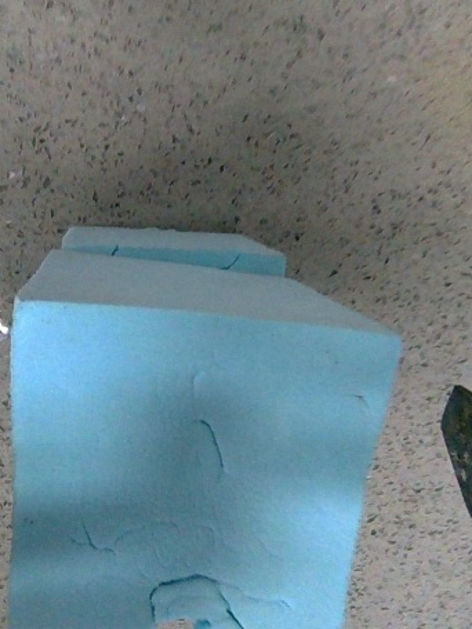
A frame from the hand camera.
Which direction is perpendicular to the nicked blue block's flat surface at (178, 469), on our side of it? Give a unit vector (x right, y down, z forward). (0.24, 0.19, -0.95)
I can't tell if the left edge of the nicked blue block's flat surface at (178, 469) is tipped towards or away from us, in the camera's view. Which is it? towards
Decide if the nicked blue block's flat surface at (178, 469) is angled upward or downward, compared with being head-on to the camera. down
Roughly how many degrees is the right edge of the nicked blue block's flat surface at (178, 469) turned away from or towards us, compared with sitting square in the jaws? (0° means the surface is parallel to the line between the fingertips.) 5 deg away
